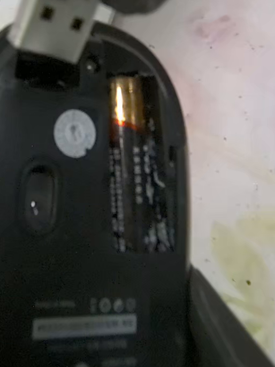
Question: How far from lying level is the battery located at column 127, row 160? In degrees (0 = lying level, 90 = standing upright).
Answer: 3 degrees

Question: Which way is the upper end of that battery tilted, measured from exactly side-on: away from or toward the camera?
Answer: away

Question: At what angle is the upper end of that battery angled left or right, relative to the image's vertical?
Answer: 0 degrees

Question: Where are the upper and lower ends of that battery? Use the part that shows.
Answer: column 127, row 75 and column 127, row 252

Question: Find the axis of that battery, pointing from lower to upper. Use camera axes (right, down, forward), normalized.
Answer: (0.01, -0.99, 0.14)

